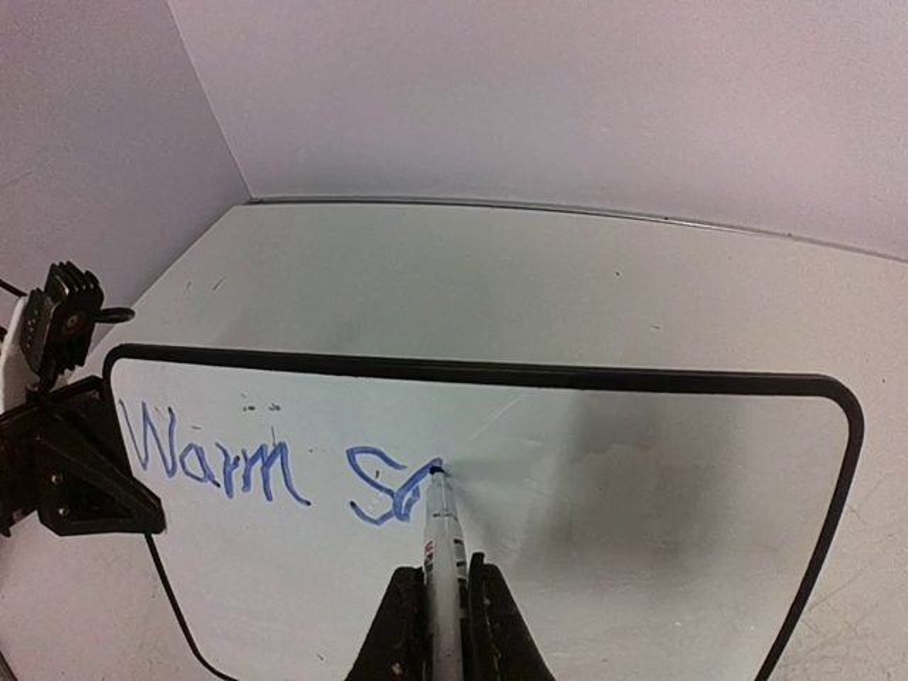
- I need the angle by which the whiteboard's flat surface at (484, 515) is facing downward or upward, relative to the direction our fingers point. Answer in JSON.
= {"direction": "up", "degrees": 13}
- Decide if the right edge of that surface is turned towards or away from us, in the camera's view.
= Towards.
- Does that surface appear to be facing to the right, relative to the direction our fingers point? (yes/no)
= No.
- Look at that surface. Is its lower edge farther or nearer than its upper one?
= Farther.
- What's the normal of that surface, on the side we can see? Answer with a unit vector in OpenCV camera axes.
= x=-0.25, y=0.22, z=-0.94
